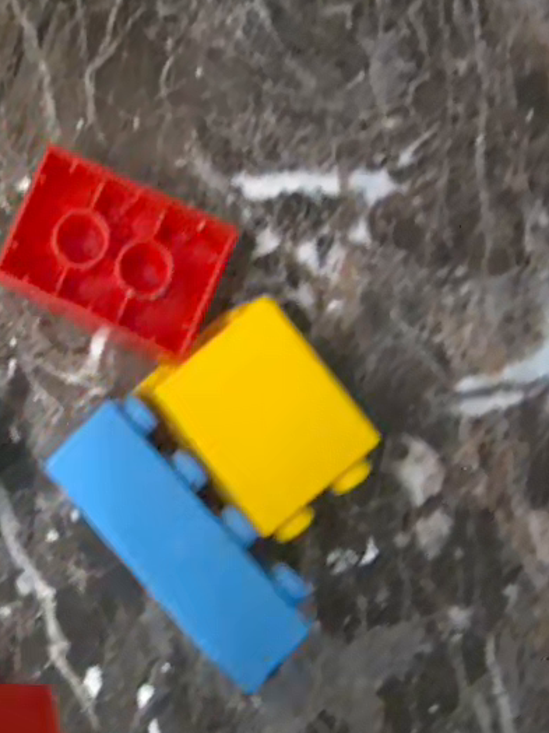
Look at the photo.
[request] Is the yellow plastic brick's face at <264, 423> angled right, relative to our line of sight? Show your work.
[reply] Normal (right, down, forward): x=0.31, y=-0.04, z=-0.95
Result: Yes.
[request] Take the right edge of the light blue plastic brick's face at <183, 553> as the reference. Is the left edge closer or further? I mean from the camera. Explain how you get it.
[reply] Normal (right, down, forward): x=0.31, y=-0.04, z=-0.95
Result: Closer.
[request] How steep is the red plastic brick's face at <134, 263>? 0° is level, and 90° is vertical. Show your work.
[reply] Normal (right, down, forward): x=0.29, y=-0.04, z=-0.96
Up: x=0.31, y=-0.03, z=-0.95
Result: 1 degree.
